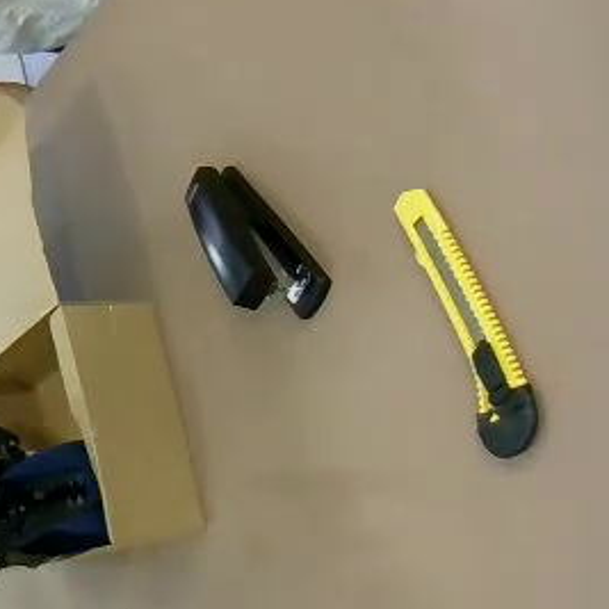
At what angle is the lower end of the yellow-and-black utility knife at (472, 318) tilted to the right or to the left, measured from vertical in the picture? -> 25° to the right
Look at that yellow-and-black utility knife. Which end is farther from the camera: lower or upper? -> The upper end
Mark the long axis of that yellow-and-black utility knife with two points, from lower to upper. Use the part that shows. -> (528, 449) and (407, 192)
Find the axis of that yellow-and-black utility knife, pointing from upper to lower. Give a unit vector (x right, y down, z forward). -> x=0.38, y=0.84, z=-0.38
